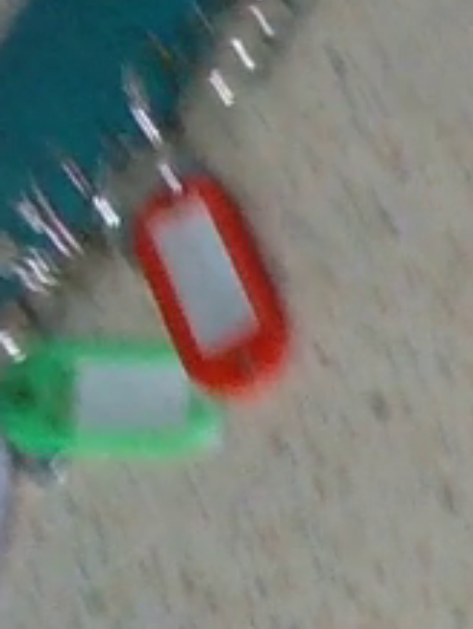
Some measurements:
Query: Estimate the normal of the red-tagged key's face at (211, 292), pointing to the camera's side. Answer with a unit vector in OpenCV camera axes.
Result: x=-0.62, y=-0.17, z=-0.76
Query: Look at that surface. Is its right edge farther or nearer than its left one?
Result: nearer
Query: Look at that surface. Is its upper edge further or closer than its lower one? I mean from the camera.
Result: further
